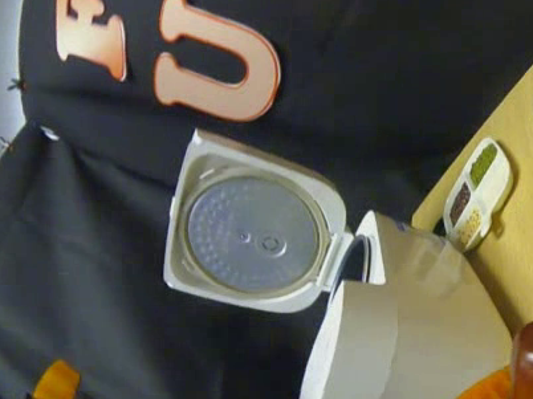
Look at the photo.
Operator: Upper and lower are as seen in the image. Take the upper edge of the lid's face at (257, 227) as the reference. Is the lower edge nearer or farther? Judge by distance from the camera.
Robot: farther
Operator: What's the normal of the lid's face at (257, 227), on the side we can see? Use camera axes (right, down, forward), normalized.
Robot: x=-0.01, y=0.40, z=-0.92
